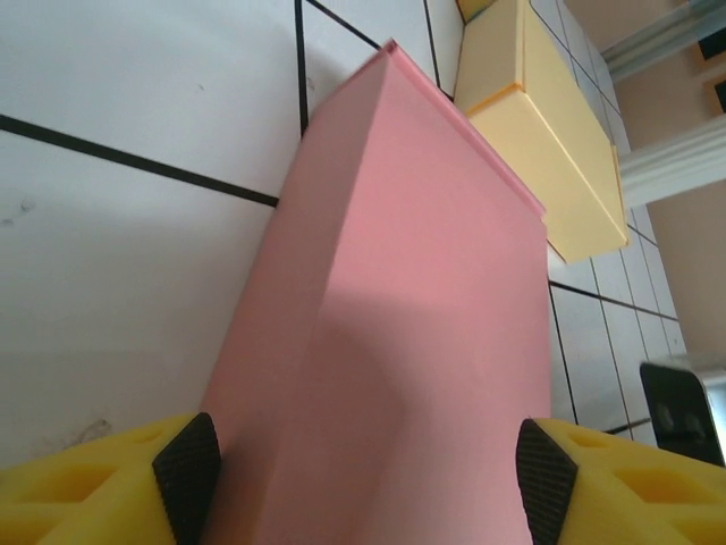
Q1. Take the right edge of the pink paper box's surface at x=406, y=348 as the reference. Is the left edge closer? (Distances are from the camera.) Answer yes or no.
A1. Yes

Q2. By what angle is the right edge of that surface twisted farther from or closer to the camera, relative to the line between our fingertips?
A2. 44 deg farther from the camera

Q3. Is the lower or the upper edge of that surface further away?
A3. The upper edge

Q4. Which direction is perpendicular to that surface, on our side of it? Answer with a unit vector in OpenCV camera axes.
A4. [0.70, -0.25, -0.67]

